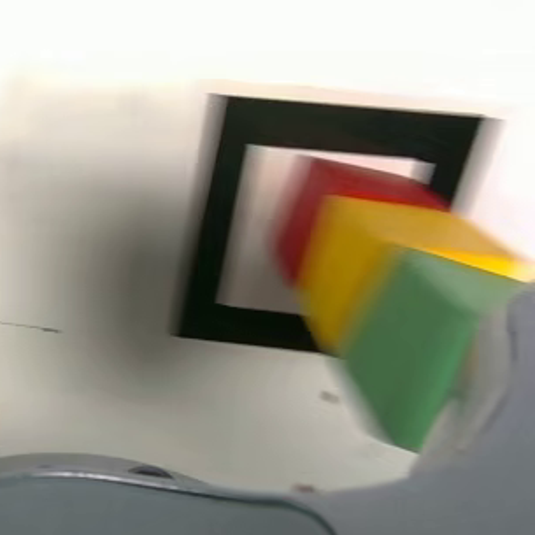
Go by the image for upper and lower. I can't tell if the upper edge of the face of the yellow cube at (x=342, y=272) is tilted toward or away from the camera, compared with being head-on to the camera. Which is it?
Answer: away
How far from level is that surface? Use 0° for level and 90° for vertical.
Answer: 88 degrees
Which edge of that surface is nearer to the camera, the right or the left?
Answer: right
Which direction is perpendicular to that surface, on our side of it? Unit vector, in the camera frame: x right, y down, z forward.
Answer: [-0.93, -0.15, -0.33]
